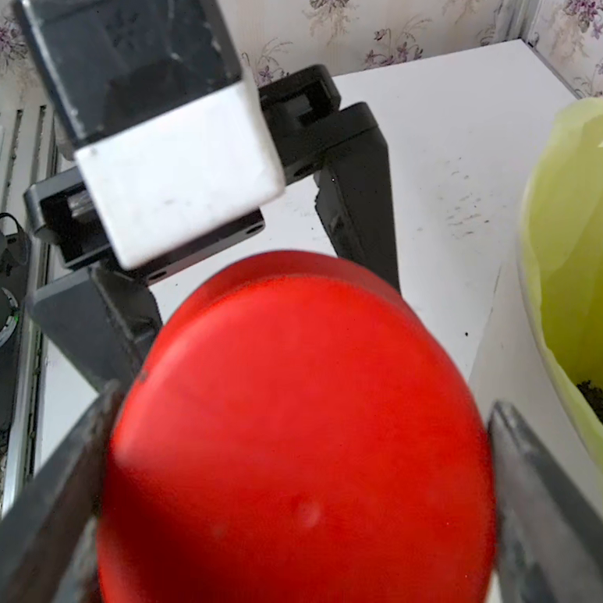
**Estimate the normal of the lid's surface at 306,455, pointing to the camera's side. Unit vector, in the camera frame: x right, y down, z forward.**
(0.03, 0.16, -0.99)

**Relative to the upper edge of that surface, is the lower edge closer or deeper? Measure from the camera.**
deeper

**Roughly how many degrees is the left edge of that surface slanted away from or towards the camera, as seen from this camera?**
towards by 3°

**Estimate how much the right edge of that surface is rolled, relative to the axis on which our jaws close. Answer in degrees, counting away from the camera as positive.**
3

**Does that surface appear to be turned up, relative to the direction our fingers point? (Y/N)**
Y

